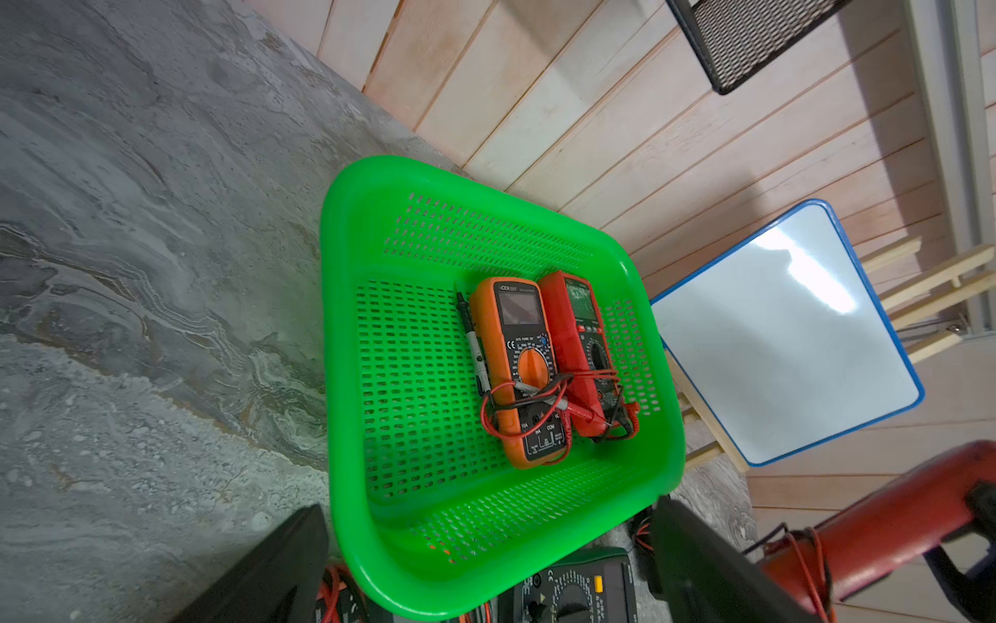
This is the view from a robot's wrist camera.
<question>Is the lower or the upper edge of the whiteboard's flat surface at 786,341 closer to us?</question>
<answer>Upper</answer>
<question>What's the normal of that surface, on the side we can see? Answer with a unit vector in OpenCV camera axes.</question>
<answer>x=-0.17, y=0.38, z=-0.91</answer>
